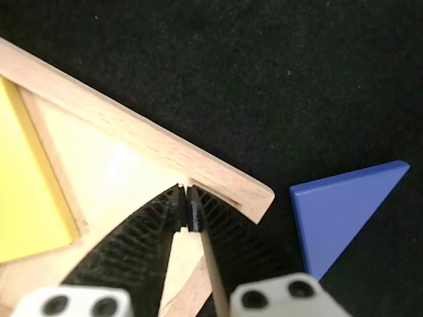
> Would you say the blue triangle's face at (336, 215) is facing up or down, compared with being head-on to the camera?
down
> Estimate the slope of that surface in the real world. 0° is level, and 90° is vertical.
0 degrees
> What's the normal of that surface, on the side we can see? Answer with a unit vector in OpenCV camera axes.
(0.05, 0.26, -0.97)
